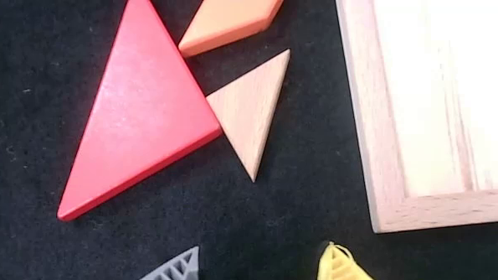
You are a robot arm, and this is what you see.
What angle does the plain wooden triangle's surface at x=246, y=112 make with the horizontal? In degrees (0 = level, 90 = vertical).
0 deg.
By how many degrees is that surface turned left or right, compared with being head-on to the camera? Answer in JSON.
{"direction": "left", "degrees": 4}
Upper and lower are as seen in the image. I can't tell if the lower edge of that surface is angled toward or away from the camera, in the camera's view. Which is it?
Toward.
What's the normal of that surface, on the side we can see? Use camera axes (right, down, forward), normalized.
x=-0.06, y=-0.24, z=-0.97
